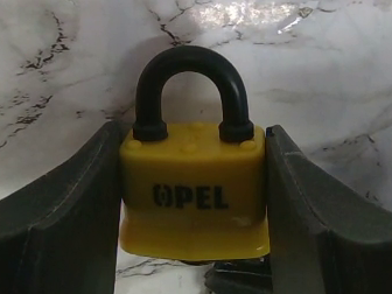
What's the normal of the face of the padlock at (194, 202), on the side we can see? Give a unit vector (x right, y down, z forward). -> (-0.08, 0.43, -0.90)
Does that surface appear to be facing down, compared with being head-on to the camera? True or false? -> True.
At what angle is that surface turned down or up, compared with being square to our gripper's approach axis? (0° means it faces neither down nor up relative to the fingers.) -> Up by 33°.
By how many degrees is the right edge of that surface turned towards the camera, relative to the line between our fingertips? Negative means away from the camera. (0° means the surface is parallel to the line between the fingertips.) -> 2
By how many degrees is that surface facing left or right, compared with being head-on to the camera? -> Left by 5°.
